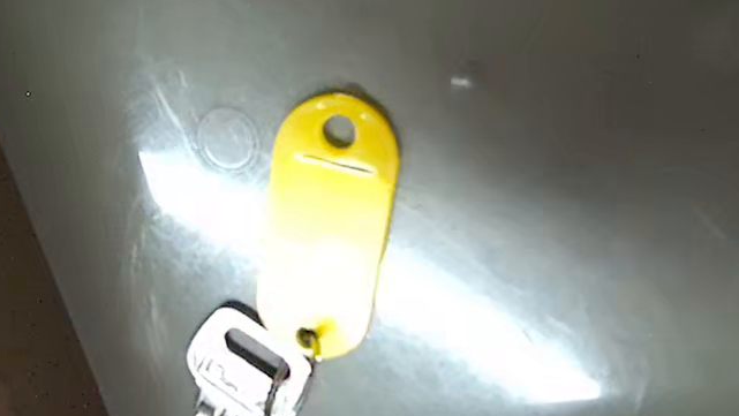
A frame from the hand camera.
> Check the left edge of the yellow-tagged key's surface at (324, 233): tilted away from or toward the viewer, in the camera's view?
away
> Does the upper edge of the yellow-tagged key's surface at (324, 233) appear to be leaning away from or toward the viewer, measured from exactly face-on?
toward
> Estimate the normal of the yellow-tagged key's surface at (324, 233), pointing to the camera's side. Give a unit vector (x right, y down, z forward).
x=-0.16, y=0.38, z=-0.91
